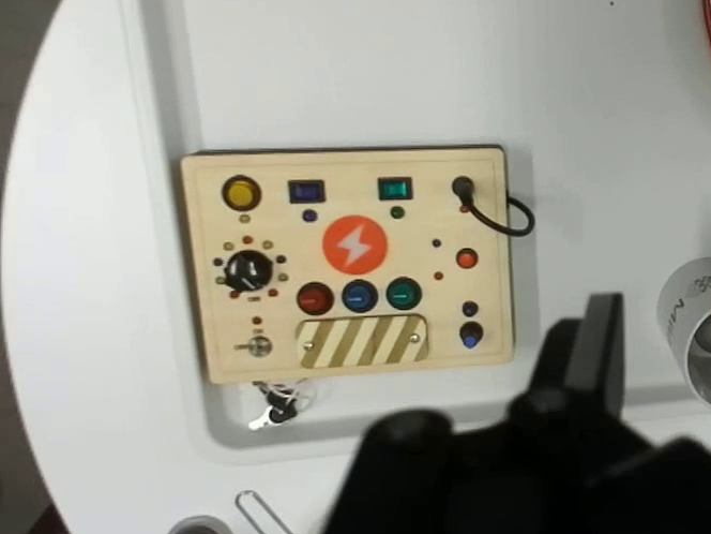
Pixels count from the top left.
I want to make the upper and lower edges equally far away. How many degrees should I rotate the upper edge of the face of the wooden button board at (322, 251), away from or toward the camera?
turn it 12° away from the camera
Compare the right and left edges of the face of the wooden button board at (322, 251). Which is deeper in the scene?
the left edge
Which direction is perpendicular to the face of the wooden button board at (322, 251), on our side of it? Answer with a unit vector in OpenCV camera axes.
x=-0.22, y=0.23, z=-0.95
